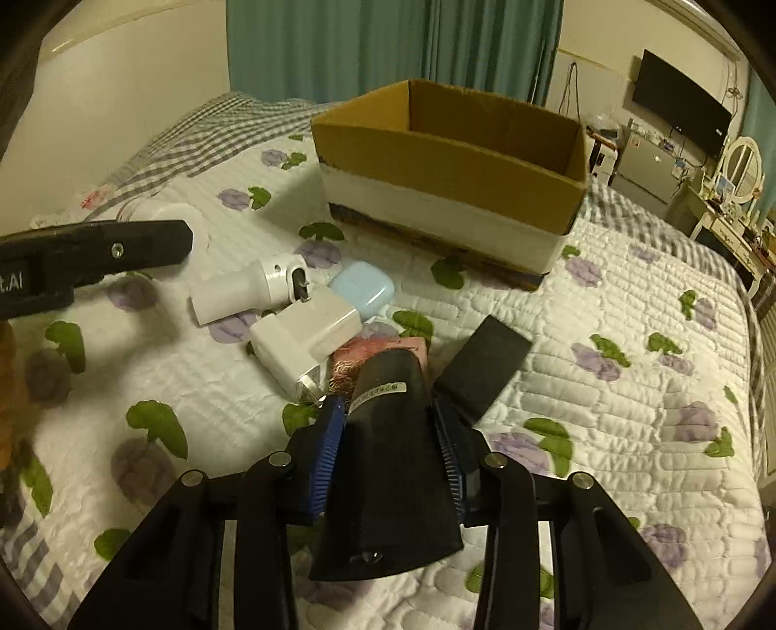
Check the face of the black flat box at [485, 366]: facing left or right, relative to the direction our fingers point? left
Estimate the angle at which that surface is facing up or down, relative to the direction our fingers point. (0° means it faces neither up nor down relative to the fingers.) up by 43°
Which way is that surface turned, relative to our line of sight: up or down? up
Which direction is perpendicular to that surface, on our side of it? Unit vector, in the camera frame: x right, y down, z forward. x=-0.15, y=-0.49, z=-0.86
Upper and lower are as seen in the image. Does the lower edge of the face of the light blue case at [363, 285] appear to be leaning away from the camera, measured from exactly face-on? no
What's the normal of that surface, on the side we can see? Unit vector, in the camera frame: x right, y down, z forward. x=0.07, y=-0.49, z=-0.87
